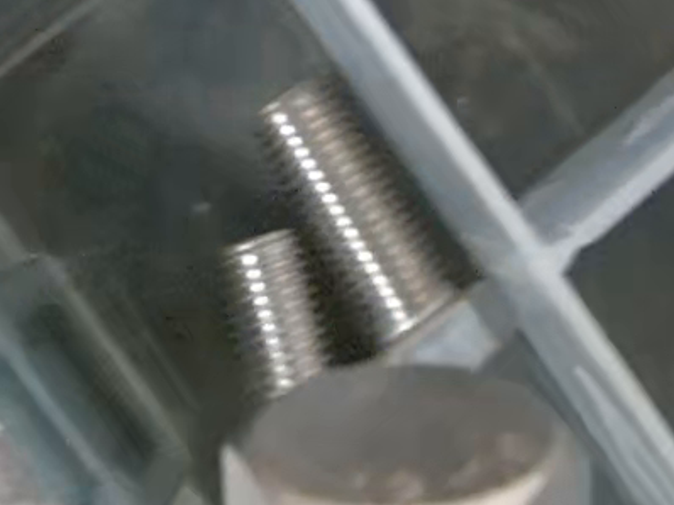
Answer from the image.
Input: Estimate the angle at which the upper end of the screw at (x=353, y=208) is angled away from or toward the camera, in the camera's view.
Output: 4° away.
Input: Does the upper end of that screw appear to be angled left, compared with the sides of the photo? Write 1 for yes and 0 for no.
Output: 1
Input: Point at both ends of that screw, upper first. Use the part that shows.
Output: (x=288, y=91) and (x=418, y=326)
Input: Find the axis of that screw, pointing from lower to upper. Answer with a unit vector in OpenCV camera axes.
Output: x=-0.51, y=-0.86, z=0.04
